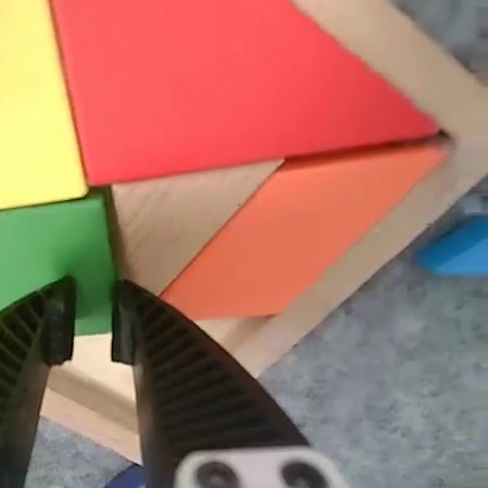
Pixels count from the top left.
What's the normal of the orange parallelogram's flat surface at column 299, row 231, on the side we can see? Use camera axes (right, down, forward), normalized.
x=0.13, y=0.52, z=-0.84
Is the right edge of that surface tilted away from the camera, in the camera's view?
yep
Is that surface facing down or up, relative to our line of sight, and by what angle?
down by 31°
